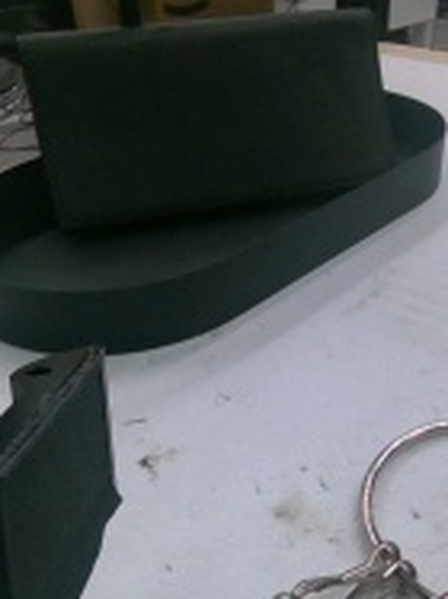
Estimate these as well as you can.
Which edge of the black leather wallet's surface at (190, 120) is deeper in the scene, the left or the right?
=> the right edge
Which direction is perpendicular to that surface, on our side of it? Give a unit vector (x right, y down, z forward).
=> [0.21, 0.06, -0.98]
